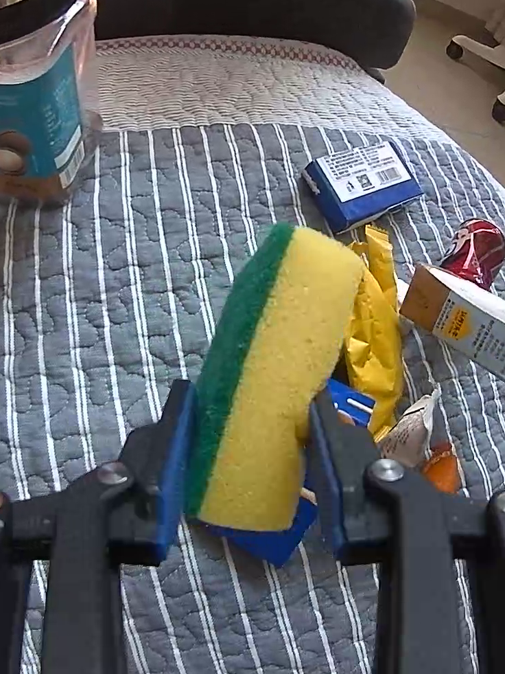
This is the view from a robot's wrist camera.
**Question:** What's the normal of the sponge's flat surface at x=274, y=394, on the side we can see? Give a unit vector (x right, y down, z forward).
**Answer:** (0.30, -0.04, -0.95)

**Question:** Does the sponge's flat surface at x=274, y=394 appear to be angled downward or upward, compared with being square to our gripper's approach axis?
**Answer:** Up.

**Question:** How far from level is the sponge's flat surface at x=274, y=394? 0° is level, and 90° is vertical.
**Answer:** 17 degrees.

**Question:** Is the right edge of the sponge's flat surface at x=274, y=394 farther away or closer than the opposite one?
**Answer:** Farther away.

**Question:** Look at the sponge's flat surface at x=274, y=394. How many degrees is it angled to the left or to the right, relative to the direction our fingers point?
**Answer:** Right by 18 degrees.

